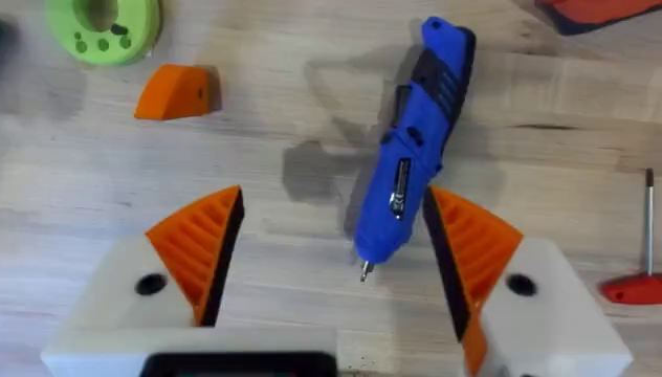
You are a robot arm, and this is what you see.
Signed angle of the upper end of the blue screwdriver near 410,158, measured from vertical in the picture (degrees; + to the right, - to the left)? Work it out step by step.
Ends: upper 464,25; lower 360,280
Result: 22
